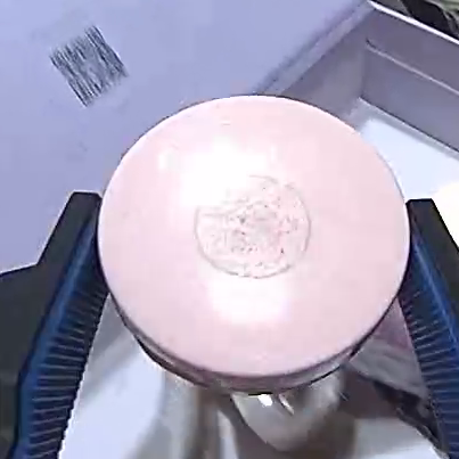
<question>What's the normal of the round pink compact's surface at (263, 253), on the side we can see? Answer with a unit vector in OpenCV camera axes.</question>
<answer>(-0.03, -0.37, -0.93)</answer>
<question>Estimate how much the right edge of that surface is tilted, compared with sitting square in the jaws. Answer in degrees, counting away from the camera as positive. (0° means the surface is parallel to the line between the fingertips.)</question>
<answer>-1</answer>
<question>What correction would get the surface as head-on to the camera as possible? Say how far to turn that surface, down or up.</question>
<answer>Turn it down by 20°</answer>
